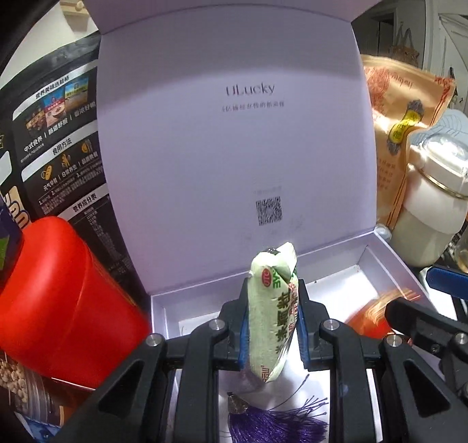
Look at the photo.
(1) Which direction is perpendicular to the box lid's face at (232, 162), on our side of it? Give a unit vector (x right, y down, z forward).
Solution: (0.15, 0.28, -0.95)
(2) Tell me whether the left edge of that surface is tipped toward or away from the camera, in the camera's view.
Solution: Toward the camera
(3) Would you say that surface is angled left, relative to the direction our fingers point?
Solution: No
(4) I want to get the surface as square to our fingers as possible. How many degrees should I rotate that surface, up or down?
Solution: Turn it 4 deg up
